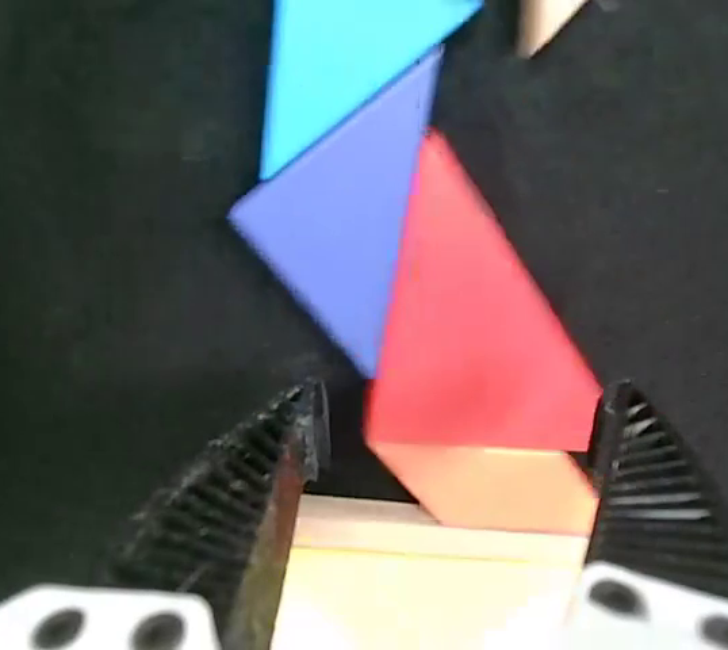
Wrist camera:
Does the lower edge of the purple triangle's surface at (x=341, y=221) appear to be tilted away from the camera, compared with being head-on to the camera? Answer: yes
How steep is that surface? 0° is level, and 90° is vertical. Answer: 0 deg
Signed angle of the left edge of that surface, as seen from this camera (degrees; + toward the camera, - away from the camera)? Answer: 6
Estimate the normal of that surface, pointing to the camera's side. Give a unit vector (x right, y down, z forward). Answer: x=0.13, y=0.43, z=-0.89
